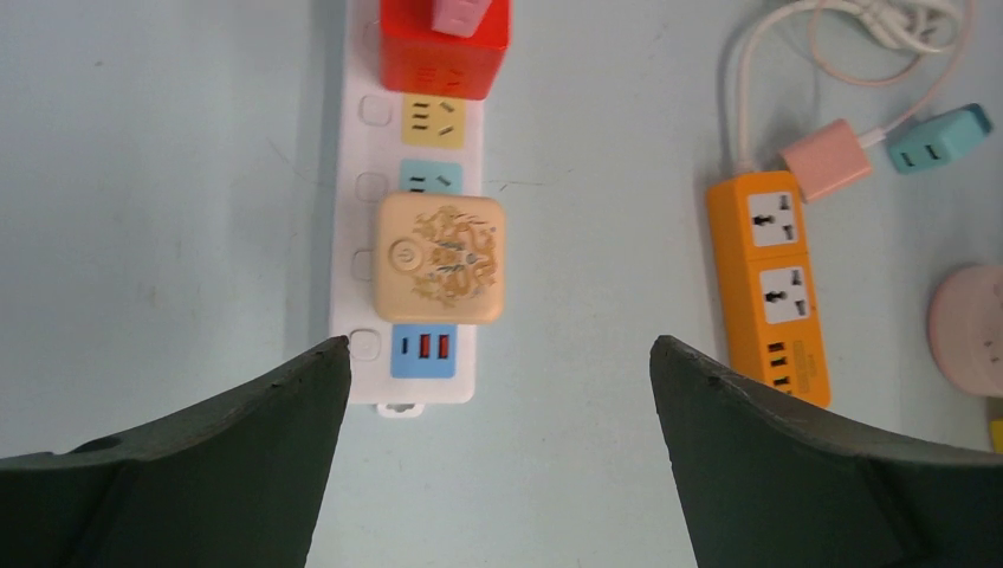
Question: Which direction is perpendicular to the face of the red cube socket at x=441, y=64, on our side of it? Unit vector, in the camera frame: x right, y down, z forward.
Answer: [-0.01, 1.00, -0.05]

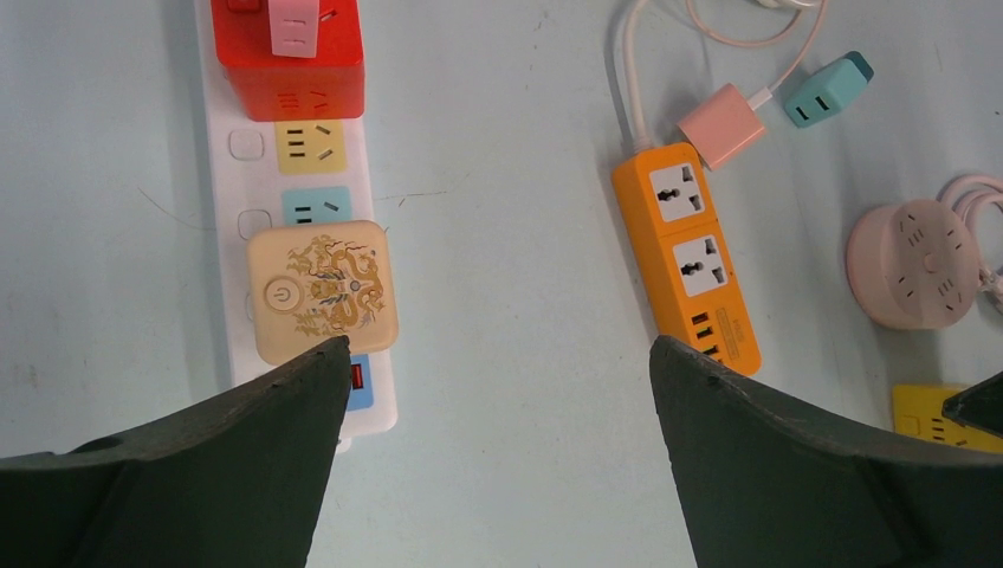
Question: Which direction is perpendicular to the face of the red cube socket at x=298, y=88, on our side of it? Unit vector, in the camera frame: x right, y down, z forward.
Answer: [0.15, 0.99, -0.05]

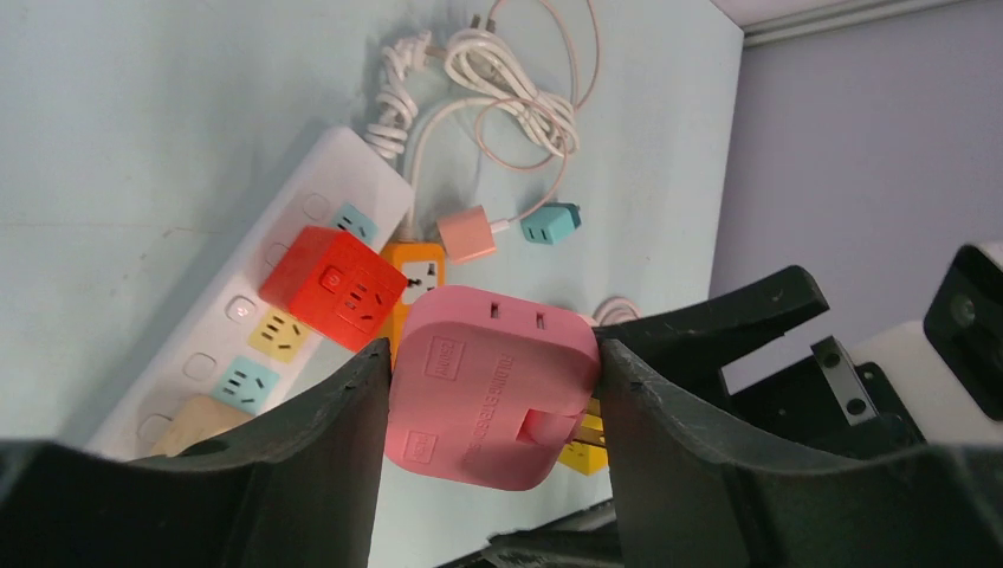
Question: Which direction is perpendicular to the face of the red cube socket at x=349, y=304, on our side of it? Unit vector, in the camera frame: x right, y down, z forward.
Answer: [0.66, 0.13, -0.74]

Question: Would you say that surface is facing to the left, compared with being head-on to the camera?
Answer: no

